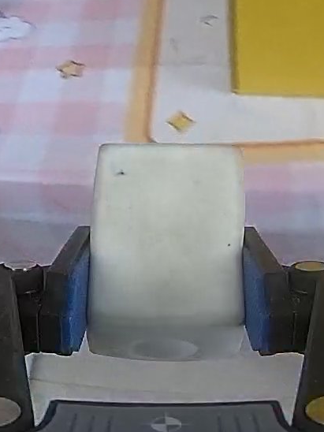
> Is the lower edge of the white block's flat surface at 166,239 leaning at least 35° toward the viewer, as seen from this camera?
Nope.
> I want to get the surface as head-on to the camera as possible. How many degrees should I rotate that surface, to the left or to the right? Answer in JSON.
{"turn": "right", "degrees": 2}
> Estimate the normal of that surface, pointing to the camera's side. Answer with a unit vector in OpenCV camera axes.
(-0.03, -0.35, -0.94)
